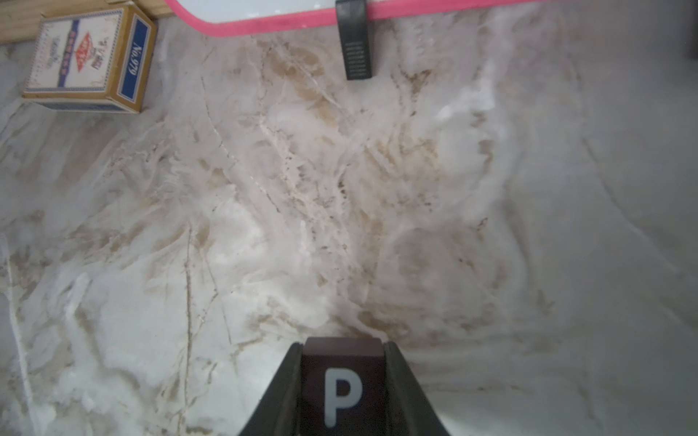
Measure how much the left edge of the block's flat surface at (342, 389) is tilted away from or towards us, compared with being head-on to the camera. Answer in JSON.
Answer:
{"direction": "away", "degrees": 2}
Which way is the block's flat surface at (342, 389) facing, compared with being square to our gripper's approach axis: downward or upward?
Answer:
Up
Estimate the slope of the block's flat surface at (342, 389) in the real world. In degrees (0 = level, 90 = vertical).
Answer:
13 degrees
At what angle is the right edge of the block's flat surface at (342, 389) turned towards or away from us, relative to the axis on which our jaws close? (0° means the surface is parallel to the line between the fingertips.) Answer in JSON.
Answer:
{"direction": "towards", "degrees": 1}
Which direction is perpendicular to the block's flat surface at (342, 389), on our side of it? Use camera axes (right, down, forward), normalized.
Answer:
x=-0.01, y=-0.10, z=-0.99
